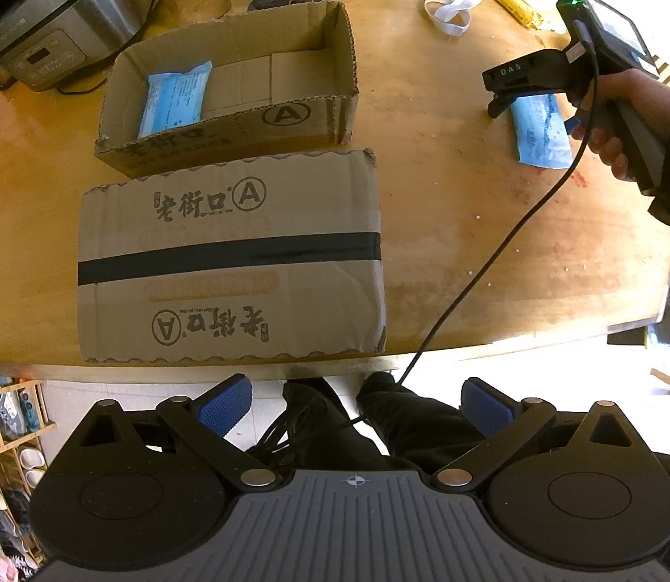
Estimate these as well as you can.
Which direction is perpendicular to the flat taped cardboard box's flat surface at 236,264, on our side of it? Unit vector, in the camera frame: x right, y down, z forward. [0.03, -0.03, -1.00]
